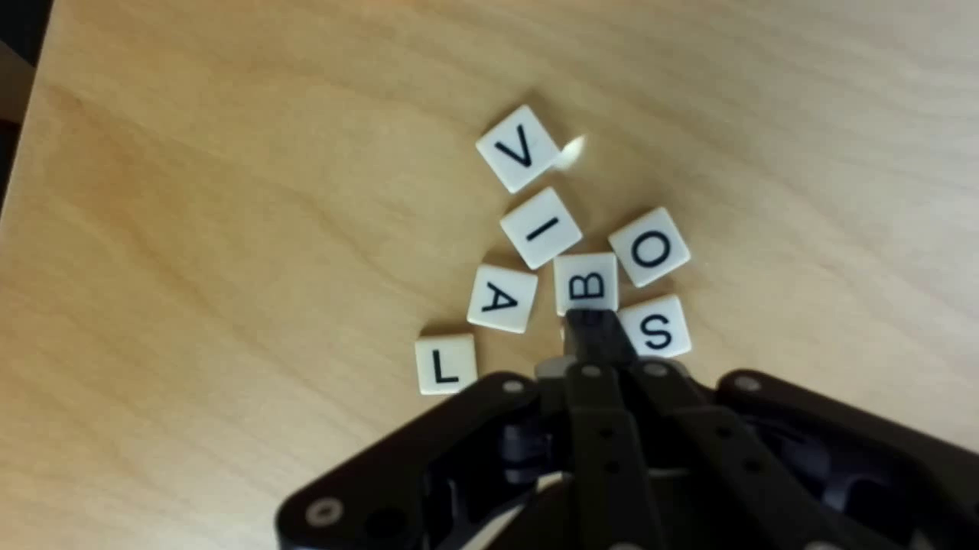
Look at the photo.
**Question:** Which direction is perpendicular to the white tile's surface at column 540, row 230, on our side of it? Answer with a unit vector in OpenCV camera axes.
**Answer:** [-0.03, 0.20, -0.98]

